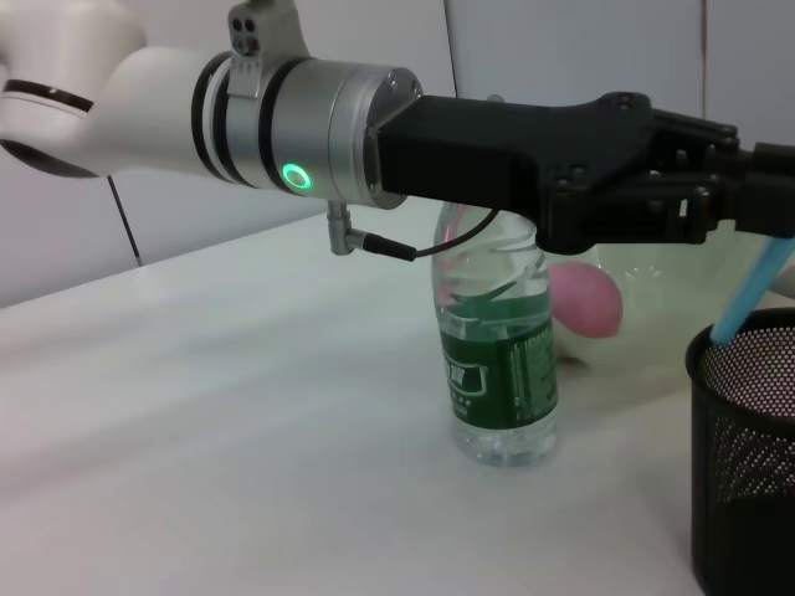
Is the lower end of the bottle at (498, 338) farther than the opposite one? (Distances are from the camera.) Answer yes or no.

Yes.

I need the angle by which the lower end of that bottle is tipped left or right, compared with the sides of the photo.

Right by 5 deg.

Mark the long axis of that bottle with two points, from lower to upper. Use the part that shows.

(510, 466) and (487, 214)

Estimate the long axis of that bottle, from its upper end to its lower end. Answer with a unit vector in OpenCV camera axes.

(0.13, 0.93, 0.35)

